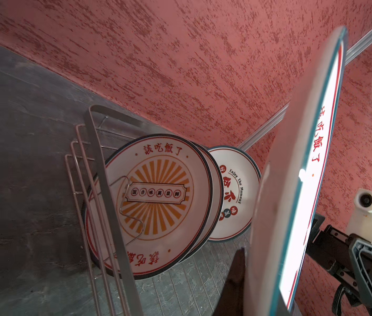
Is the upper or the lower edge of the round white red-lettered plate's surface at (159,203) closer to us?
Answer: Lower
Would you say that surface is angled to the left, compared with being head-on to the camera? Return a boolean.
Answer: True
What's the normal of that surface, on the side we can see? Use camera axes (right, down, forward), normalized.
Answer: (-0.38, -0.36, -0.85)
